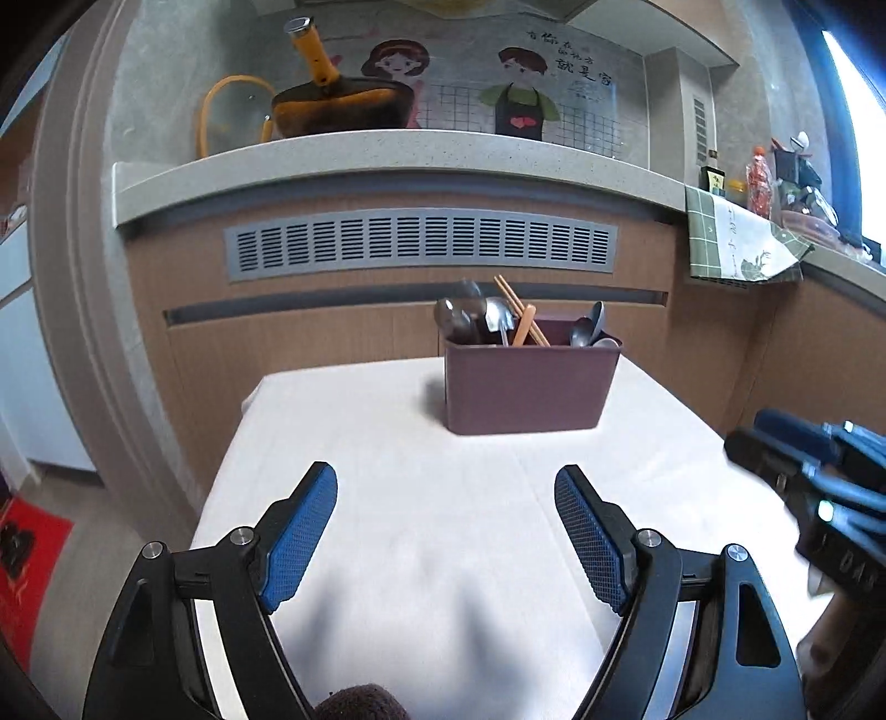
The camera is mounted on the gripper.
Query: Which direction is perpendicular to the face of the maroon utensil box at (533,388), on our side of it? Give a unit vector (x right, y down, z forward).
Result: x=0.05, y=0.46, z=-0.89
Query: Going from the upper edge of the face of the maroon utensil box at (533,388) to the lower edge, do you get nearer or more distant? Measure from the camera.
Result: More distant
